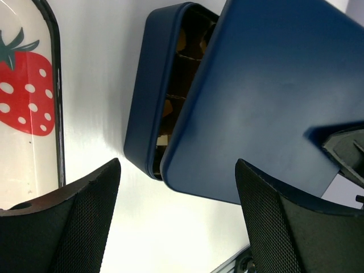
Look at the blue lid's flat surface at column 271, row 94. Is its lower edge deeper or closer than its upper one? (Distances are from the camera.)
deeper

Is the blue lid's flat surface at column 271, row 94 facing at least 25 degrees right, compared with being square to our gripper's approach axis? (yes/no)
no

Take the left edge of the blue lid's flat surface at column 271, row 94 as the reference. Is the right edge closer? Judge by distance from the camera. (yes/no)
no

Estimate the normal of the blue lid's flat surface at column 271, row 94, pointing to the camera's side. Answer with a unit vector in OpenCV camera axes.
[0.24, 0.37, -0.90]

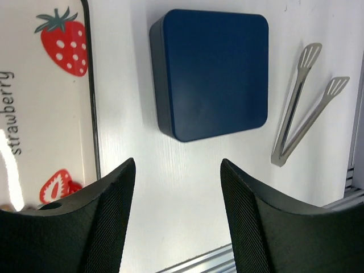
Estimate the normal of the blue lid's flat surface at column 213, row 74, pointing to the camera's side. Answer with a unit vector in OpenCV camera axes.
[0.42, 0.17, -0.89]

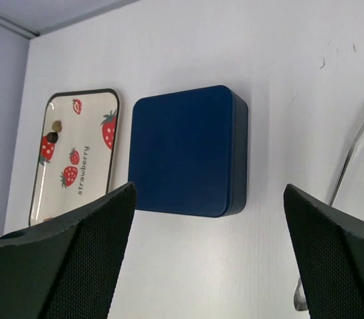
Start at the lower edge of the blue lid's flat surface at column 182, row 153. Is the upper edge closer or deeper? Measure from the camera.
deeper

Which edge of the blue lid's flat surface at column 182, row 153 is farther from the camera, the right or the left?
left

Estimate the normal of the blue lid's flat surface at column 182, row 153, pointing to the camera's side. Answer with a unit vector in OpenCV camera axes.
[-0.57, -0.12, -0.81]

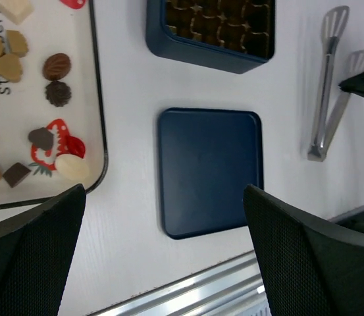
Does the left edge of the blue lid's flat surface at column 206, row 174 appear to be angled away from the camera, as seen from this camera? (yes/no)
no

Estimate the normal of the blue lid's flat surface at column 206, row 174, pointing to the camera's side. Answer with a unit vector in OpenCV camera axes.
[0.47, -0.01, -0.88]

